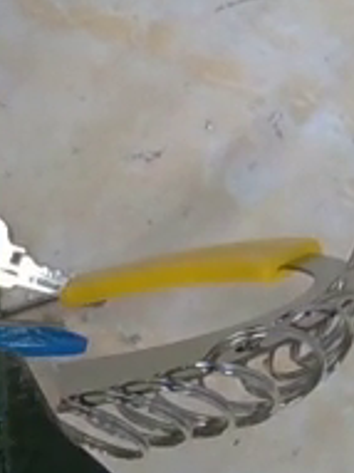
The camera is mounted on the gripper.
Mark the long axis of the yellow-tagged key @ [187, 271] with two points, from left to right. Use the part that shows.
[59, 292] and [321, 248]
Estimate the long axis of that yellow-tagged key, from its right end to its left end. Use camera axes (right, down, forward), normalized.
[-0.98, 0.17, -0.06]
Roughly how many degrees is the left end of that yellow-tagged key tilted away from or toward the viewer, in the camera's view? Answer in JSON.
{"direction": "toward", "degrees": 4}
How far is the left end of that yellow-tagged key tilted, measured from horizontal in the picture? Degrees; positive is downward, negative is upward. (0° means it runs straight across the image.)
9
